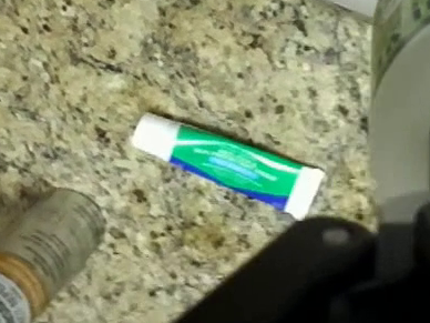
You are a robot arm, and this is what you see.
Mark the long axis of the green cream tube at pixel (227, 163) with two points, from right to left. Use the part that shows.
(315, 198) and (136, 127)

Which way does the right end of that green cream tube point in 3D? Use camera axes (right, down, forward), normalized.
x=0.92, y=0.38, z=0.04

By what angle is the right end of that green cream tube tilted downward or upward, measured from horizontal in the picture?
down by 22 degrees

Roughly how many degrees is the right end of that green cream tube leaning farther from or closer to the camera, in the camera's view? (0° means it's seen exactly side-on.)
farther by 3 degrees

